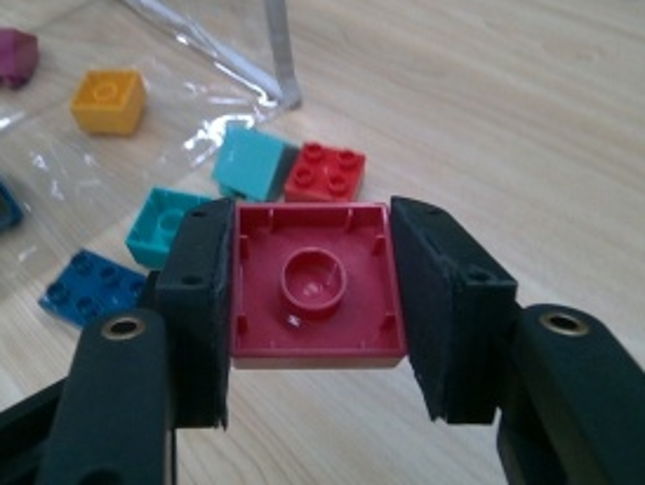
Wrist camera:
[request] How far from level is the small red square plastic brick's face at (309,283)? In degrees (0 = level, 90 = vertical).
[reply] 5 degrees
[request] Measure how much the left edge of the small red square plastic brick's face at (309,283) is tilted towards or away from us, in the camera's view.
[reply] Towards by 3 degrees
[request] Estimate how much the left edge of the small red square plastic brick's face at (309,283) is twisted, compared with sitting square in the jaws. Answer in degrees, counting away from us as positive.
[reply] 1
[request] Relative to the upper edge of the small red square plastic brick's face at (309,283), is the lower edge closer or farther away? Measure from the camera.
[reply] Closer
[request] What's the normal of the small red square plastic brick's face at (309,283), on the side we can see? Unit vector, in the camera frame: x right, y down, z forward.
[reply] [0.07, -0.48, -0.87]
